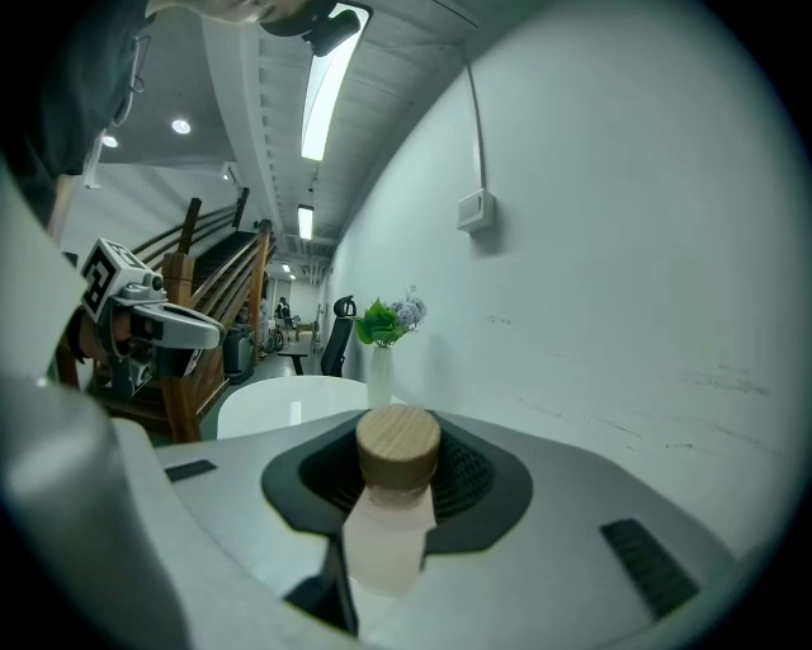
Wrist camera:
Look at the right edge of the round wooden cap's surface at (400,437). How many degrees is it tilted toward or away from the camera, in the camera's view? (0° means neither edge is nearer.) 2 degrees away from the camera.
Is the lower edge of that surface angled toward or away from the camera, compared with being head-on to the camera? Toward the camera.
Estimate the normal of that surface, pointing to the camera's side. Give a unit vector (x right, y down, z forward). [0.05, -0.92, -0.40]
